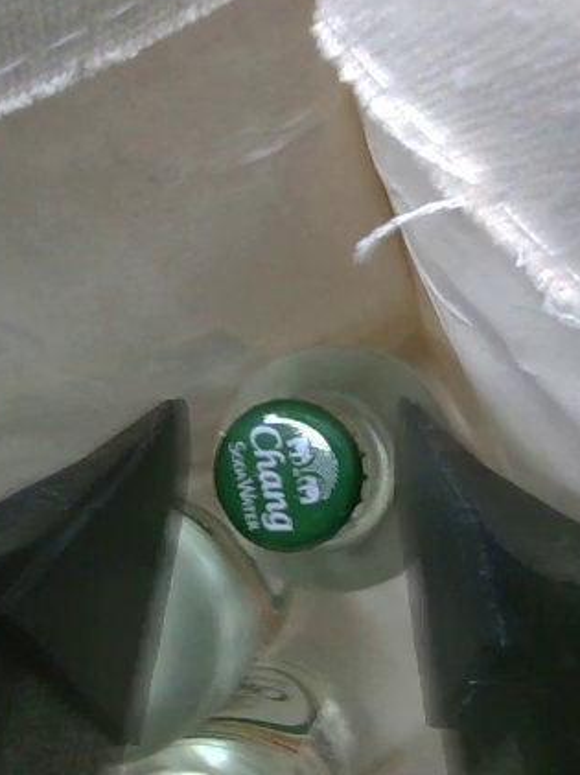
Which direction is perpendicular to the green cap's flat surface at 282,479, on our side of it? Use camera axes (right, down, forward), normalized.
x=-0.16, y=0.00, z=-0.99

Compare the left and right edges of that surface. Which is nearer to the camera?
Right.

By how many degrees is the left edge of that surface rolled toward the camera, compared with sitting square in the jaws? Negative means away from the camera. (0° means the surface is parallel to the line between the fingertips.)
-6

